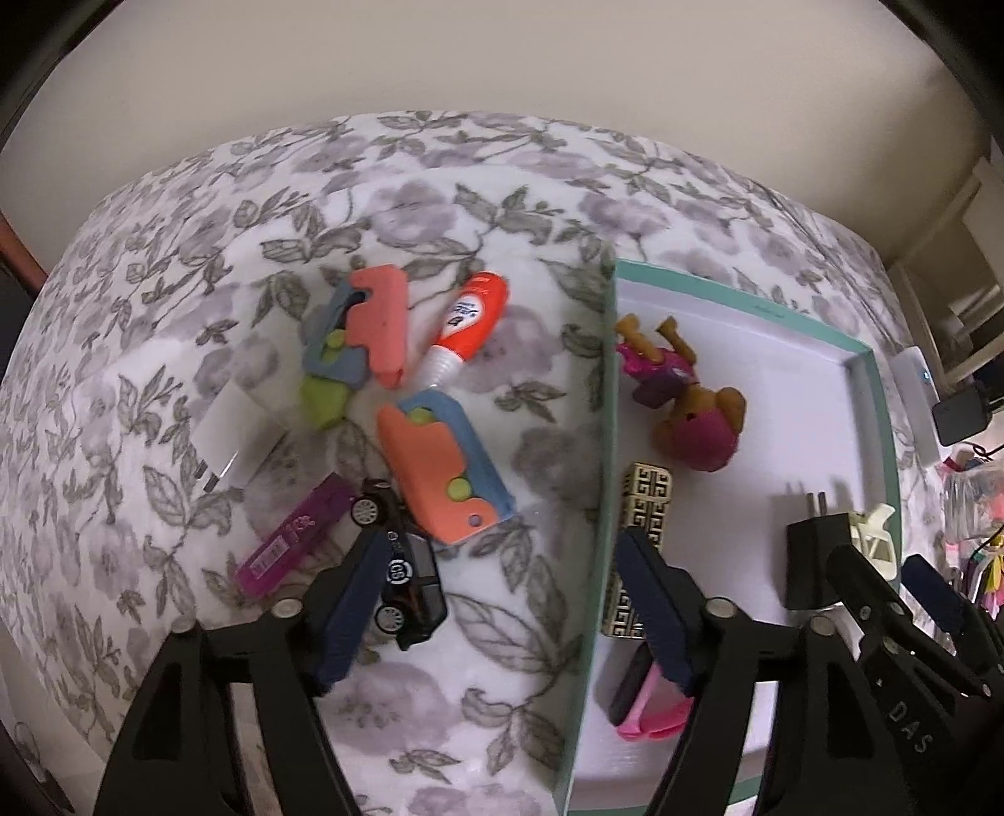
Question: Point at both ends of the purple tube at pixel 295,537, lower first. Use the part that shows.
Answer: 244,593 and 348,481

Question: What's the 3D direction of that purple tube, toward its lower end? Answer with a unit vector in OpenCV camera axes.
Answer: [-0.67, 0.67, -0.31]

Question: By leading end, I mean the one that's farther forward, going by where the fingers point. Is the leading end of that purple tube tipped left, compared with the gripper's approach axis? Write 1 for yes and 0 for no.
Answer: 0

